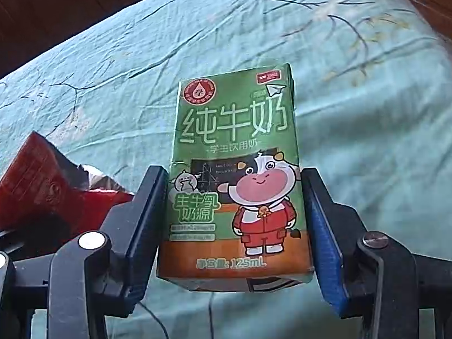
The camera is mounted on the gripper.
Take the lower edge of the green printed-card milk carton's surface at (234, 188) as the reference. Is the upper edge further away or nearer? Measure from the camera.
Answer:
Further away
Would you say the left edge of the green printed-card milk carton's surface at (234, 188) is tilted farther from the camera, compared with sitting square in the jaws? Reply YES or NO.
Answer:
YES
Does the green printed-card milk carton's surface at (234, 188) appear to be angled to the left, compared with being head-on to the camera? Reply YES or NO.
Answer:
YES
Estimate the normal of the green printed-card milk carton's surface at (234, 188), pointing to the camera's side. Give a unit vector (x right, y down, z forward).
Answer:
x=-0.25, y=-0.43, z=-0.87
